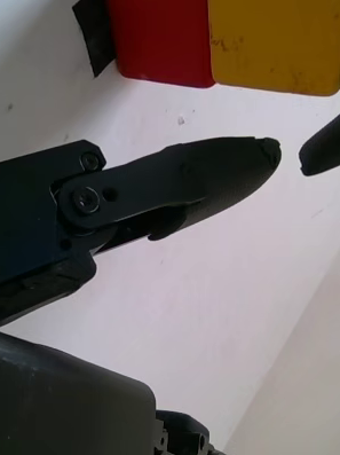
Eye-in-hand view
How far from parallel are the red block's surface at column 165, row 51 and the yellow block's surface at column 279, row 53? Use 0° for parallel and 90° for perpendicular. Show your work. Normal (right, down, forward): [-0.54, 0.57, -0.61]
Other normal: [-0.49, 0.64, -0.60]
Result: 5°
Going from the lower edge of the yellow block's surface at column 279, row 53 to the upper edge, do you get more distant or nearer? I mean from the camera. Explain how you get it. Normal (right, down, forward): [-0.49, 0.64, -0.60]
Result: Nearer
